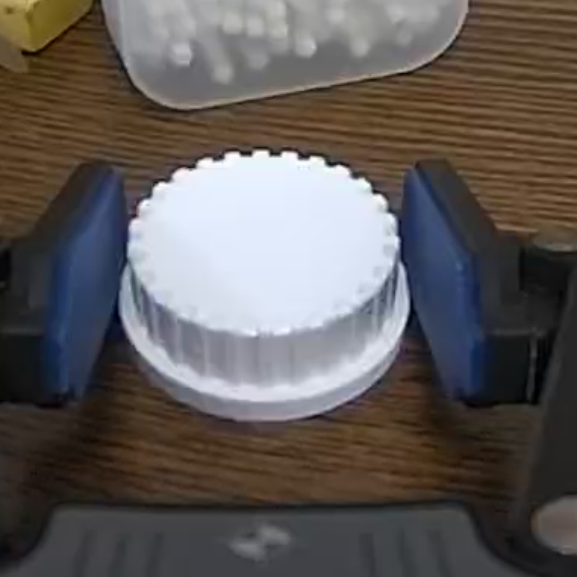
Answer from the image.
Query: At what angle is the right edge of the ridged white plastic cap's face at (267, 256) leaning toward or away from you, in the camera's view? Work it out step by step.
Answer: Normal (right, down, forward): [0.02, -0.65, -0.76]
Result: away by 1 deg
